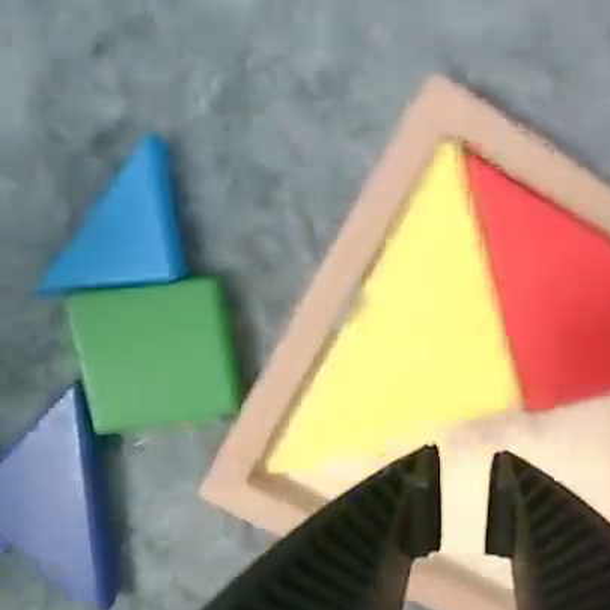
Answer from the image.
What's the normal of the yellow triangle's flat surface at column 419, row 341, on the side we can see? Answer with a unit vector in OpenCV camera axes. [-0.31, 0.14, -0.94]
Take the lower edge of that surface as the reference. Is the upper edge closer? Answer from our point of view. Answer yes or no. Yes
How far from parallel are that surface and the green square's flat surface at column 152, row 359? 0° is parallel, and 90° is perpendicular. 11 deg
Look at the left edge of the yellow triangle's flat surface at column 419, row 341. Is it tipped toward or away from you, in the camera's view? Away
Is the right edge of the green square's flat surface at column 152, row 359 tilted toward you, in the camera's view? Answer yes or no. Yes
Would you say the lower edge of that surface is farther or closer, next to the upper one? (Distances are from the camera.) Farther
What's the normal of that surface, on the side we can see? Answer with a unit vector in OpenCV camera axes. [-0.12, 0.15, -0.98]
